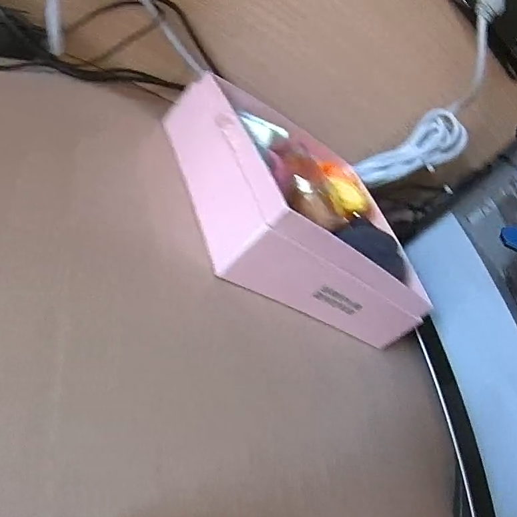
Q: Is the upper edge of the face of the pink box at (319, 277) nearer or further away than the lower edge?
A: Nearer
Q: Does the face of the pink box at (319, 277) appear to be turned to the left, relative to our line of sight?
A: Nope
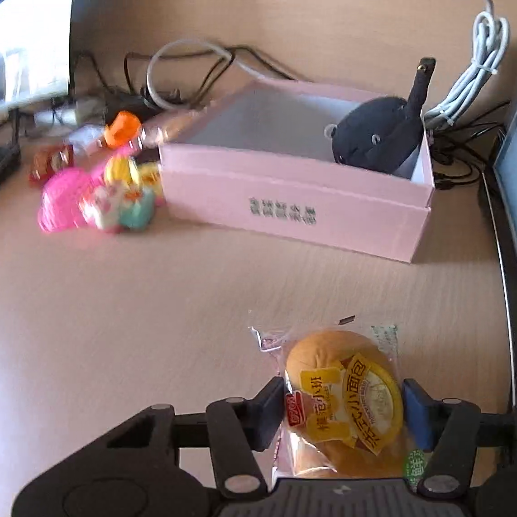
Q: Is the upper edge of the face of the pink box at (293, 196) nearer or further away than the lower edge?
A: Nearer
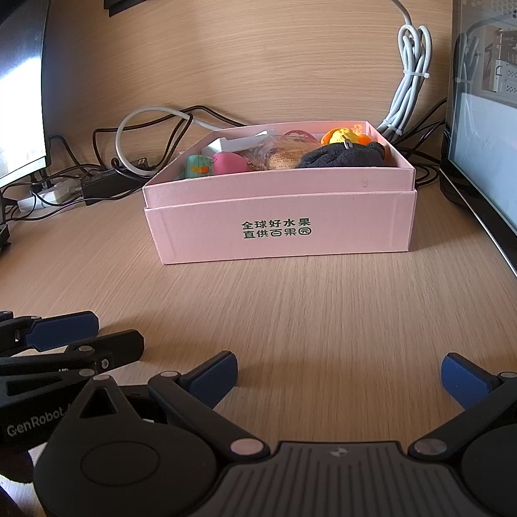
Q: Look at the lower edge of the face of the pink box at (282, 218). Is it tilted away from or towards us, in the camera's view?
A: Away
